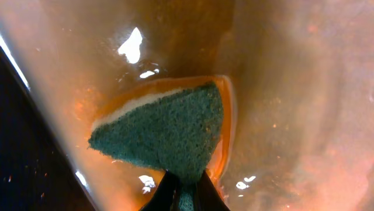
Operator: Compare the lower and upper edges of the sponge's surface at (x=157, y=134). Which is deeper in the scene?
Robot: the lower edge
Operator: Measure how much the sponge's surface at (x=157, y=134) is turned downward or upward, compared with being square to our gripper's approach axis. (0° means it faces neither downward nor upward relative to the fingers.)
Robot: 17 degrees upward
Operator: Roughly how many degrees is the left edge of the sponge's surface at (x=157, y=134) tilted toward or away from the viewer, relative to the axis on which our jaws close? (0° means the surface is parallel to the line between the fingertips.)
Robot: 7 degrees away from the viewer
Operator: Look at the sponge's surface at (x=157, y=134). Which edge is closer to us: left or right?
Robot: the right edge
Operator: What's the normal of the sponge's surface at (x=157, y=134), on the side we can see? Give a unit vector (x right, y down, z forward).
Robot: (-0.11, 0.14, -0.98)
